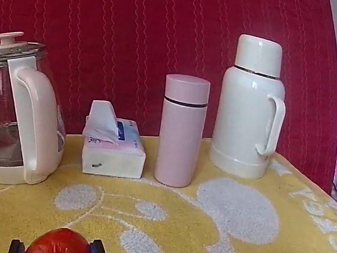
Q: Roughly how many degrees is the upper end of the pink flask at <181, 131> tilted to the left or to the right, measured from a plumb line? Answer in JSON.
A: {"direction": "left", "degrees": 2}
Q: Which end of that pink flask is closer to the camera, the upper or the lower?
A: The upper end.
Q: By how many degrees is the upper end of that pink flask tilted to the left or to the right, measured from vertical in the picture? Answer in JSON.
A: {"direction": "right", "degrees": 8}
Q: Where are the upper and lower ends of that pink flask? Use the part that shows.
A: <187, 75> and <172, 186>
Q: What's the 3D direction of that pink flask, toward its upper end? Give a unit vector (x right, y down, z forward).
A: [0.12, -0.94, -0.31]
